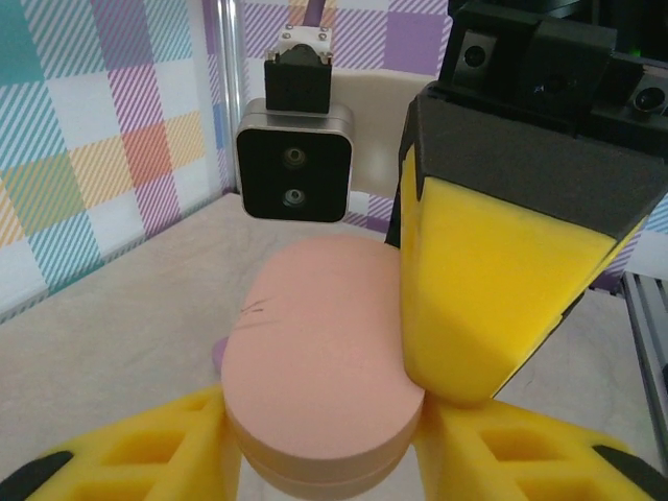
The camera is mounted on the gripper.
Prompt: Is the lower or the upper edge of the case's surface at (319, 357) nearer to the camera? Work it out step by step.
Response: Normal (right, down, forward): [0.00, -0.70, -0.71]
Result: the lower edge

